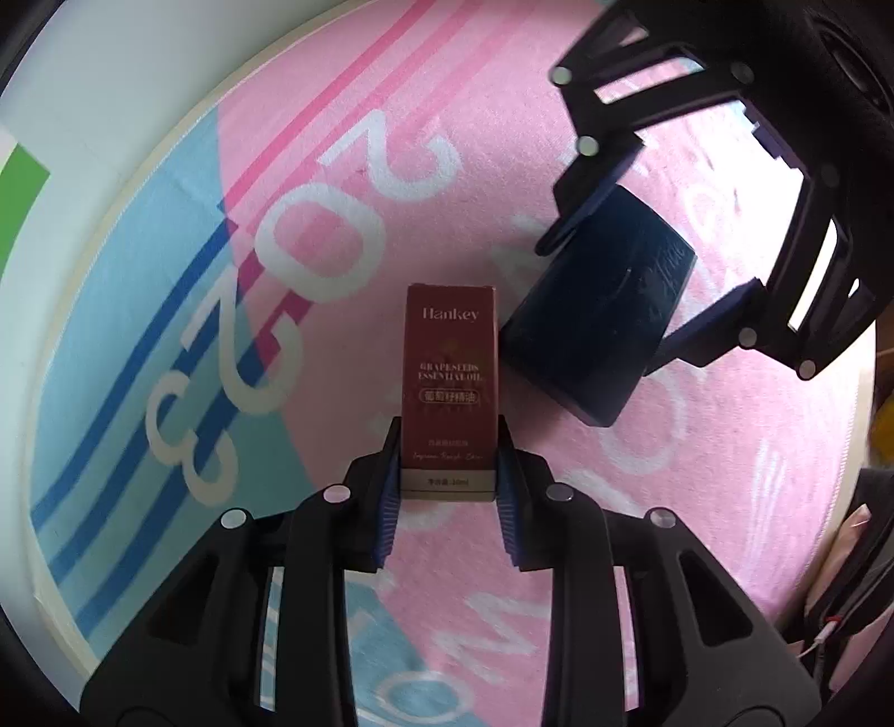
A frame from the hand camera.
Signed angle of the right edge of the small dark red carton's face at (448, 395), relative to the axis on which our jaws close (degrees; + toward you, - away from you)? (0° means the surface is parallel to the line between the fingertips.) 0
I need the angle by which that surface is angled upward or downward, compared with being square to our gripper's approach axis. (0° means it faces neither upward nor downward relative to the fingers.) up by 27°
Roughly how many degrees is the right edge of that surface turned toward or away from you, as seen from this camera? away by 1°
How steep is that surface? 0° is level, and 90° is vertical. 1°
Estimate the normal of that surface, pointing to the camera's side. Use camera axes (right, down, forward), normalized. [0.01, -0.16, -0.99]
